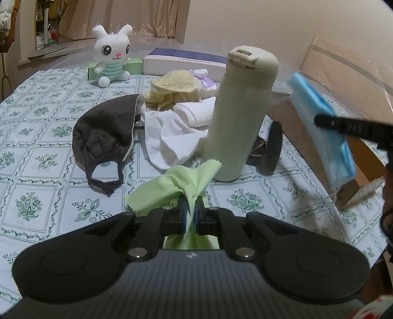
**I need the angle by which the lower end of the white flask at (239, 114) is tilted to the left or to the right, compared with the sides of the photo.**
Left by 17°.

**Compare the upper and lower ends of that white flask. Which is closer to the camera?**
Upper.

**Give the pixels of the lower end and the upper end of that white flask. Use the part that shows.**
(217, 180) and (258, 47)

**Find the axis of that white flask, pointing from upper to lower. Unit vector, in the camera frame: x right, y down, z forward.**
(-0.17, 0.76, 0.62)

